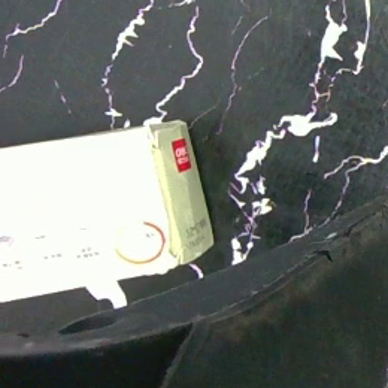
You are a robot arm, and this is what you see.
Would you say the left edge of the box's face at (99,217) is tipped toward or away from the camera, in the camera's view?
Away from the camera.
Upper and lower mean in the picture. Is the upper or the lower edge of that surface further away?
The lower edge.
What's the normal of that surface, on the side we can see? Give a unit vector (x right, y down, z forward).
(-0.23, 0.21, -0.95)
